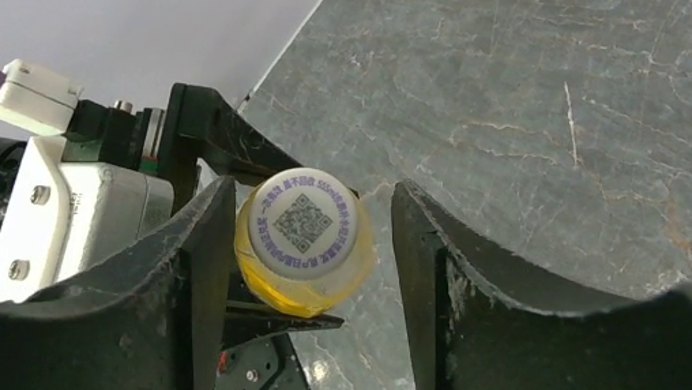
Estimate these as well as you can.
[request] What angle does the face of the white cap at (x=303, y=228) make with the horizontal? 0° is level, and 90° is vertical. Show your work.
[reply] Normal (right, down, forward): x=0.13, y=-0.10, z=-0.99
Up: x=-0.67, y=-0.27, z=-0.69
Result: 52 degrees
